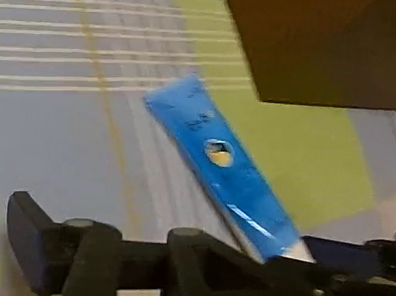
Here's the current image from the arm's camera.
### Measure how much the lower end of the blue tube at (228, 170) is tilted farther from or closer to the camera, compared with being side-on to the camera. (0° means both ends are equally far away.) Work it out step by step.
Ends: lower (285, 265); upper (165, 79)
Axis, upper to lower (right, down, forward): (0.57, 0.80, -0.20)
Result: 8° closer

